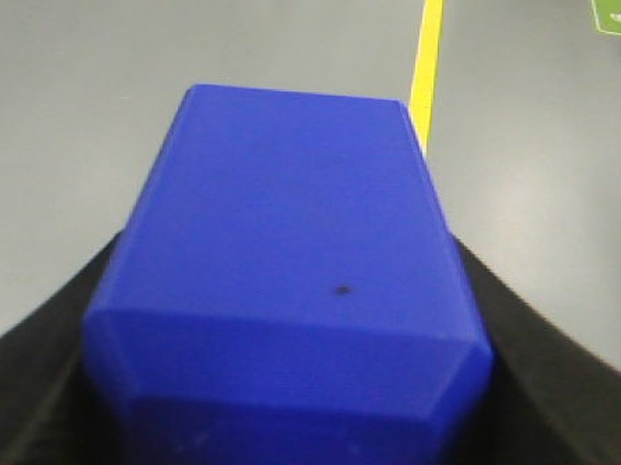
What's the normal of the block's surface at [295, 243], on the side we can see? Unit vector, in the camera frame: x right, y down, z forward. [0.09, -0.79, -0.61]
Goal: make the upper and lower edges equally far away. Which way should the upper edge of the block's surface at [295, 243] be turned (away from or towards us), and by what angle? turn it towards us by 51 degrees
